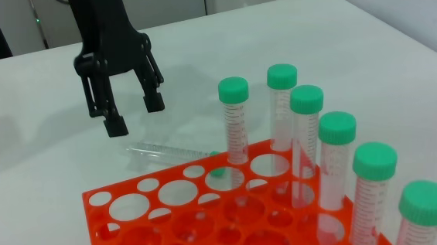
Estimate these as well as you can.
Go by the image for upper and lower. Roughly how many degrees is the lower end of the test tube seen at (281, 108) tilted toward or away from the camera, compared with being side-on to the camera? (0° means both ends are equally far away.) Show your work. Ends: lower (281, 151); upper (281, 64)
Axis, upper to lower (right, down, forward): [0.07, 0.86, 0.51]
Result: Away from the camera by 30 degrees
